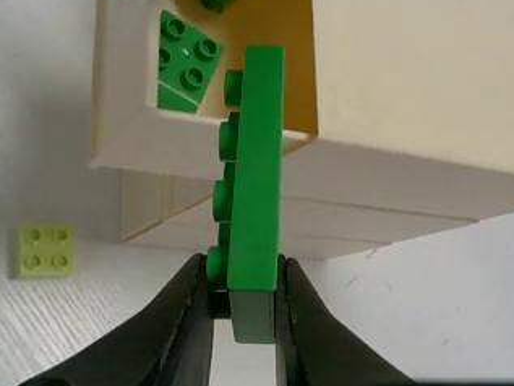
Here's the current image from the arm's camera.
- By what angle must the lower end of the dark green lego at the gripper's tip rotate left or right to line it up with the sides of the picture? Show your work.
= Ends: lower x=239, y=342; upper x=258, y=46
Result: Turn it right by 4 deg.
